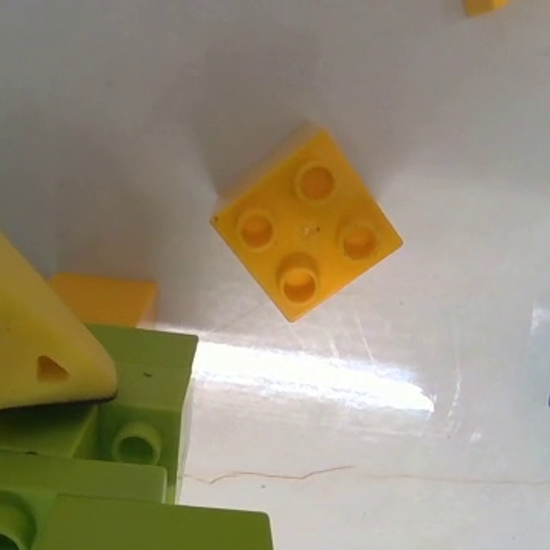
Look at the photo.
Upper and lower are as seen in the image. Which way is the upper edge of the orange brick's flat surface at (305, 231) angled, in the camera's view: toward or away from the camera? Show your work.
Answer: Normal (right, down, forward): x=0.03, y=0.24, z=-0.97
Result: toward the camera
